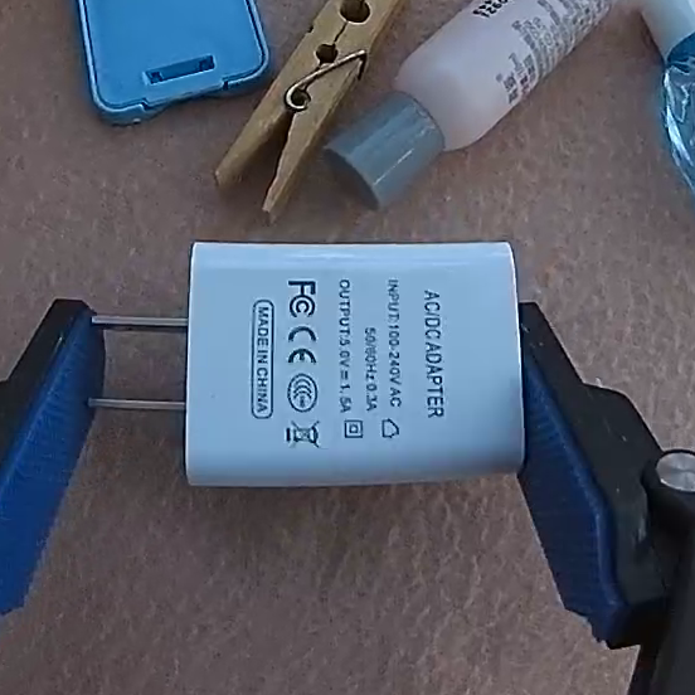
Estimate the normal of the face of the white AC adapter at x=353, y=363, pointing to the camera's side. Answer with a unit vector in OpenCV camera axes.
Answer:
x=0.08, y=-0.13, z=-0.99
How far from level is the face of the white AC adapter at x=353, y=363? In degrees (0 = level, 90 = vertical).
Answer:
2 degrees
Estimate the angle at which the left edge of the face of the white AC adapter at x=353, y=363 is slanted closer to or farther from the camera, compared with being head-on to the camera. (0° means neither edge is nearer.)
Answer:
Closer to the camera by 5 degrees
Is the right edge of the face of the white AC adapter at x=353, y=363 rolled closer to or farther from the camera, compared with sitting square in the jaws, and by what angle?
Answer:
0 degrees
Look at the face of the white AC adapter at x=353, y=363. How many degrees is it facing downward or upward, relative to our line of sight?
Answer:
Upward by 6 degrees
